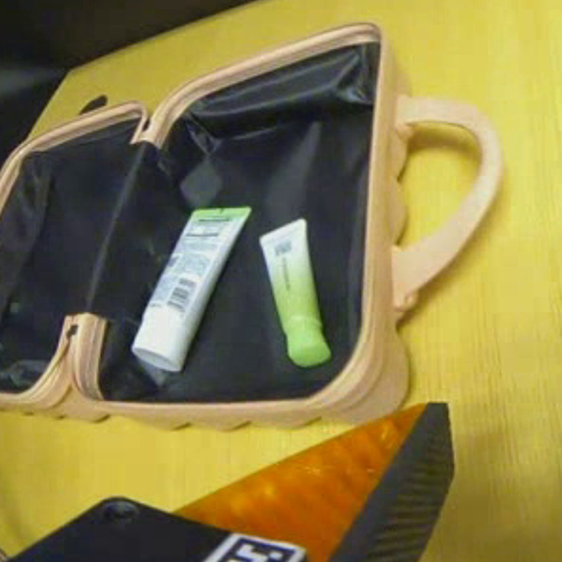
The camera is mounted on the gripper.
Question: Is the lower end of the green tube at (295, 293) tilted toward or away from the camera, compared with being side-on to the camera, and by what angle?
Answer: Toward by 40°.

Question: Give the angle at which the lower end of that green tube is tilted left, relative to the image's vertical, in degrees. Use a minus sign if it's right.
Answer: -12

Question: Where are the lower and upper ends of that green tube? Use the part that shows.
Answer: (312, 366) and (281, 220)

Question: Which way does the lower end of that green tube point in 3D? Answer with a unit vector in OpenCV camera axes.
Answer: [0.11, 0.75, -0.65]

